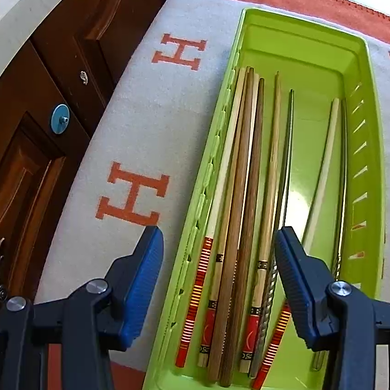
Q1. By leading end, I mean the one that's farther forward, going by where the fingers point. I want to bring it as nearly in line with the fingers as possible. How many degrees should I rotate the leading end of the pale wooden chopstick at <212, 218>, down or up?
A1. turn it 50 deg down

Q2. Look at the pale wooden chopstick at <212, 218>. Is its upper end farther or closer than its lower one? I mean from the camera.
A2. farther

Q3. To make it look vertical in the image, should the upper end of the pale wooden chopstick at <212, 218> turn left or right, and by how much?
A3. turn it 12 deg left

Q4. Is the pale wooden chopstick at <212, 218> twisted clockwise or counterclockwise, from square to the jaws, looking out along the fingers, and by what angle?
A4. 15 deg clockwise

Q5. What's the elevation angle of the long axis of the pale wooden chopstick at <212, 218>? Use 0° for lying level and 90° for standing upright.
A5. 0 deg

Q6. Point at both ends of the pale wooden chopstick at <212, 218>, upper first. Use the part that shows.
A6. <243, 67> and <180, 367>

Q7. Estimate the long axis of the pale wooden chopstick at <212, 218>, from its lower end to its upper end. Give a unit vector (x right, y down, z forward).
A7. (0.22, -0.93, 0.29)

